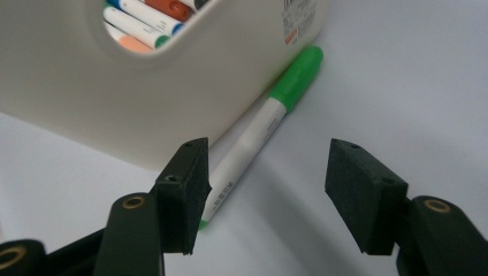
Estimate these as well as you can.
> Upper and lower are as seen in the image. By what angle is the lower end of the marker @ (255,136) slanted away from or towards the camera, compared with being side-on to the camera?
towards by 12°
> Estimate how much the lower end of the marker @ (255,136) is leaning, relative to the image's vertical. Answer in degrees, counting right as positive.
-35
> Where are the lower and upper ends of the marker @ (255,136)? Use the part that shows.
(194,223) and (317,46)
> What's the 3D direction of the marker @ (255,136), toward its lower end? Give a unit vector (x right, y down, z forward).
(-0.57, 0.81, -0.14)
